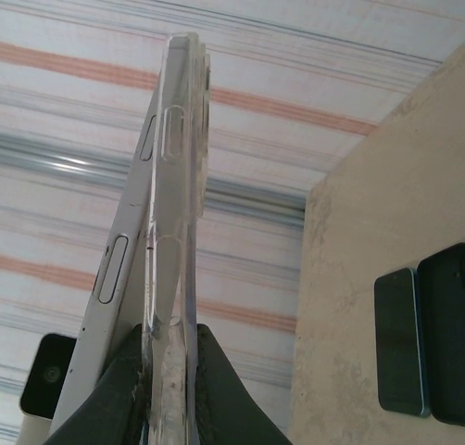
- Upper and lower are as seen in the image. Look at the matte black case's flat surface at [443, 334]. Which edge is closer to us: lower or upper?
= lower
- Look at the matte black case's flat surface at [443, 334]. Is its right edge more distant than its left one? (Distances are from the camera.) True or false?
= false
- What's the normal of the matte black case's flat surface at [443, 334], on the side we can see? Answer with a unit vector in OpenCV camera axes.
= [-0.96, -0.20, -0.19]
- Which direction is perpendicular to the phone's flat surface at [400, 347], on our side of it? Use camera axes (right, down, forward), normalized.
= [-0.97, -0.18, -0.16]
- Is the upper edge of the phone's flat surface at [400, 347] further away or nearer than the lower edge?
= further away
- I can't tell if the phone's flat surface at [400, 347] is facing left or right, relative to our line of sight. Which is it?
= left
